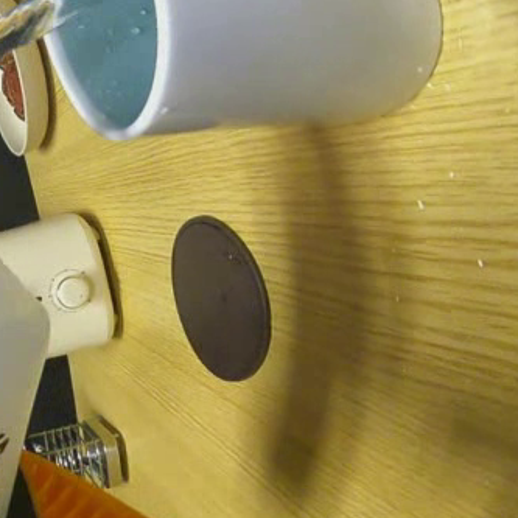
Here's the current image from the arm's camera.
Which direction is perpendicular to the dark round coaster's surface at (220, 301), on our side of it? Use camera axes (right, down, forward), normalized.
(-0.76, 0.22, -0.62)

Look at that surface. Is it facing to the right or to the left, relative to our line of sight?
left

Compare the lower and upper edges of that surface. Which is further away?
lower

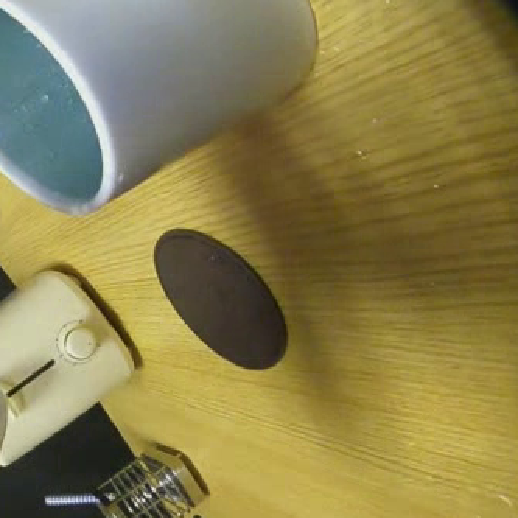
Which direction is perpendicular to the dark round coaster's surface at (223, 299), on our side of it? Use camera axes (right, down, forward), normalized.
(-0.56, 0.53, -0.64)

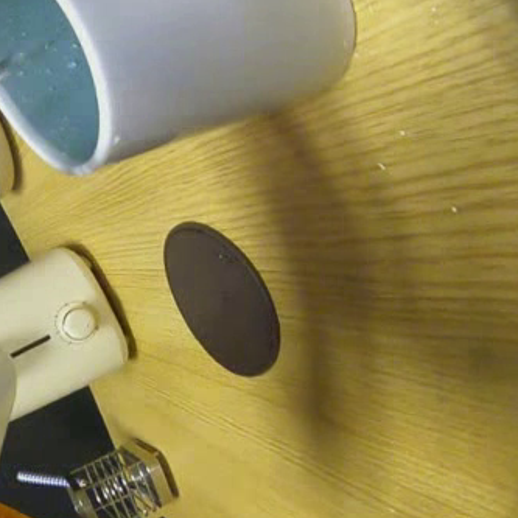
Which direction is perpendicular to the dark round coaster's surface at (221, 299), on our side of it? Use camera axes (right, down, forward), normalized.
(-0.68, 0.40, -0.62)

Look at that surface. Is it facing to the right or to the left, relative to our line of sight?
left

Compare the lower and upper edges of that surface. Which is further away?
lower

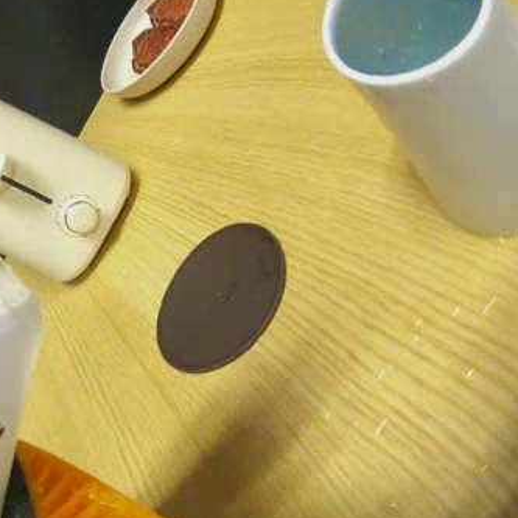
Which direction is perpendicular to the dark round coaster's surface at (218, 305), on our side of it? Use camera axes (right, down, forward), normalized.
(-0.59, -0.42, -0.69)

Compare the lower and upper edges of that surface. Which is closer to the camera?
lower

